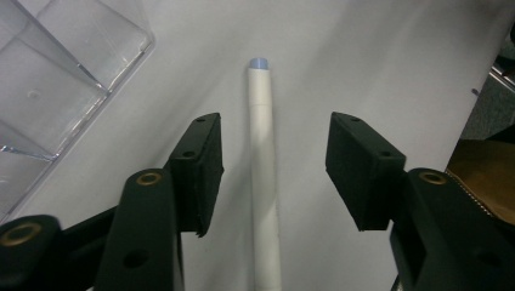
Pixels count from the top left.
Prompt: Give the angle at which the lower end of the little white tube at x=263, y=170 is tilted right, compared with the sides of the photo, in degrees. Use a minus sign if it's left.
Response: 3

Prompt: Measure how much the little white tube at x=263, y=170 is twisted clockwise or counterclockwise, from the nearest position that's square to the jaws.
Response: 3 deg counterclockwise

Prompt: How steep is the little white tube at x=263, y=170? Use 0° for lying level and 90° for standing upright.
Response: 2 deg

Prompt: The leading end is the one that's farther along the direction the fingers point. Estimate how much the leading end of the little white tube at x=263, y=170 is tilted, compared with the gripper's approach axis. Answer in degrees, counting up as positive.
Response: 65

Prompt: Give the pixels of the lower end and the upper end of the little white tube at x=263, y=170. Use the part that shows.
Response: x=269, y=290 and x=258, y=58

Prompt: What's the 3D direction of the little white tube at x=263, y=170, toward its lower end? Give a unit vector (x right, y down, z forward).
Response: [0.04, 0.99, -0.13]

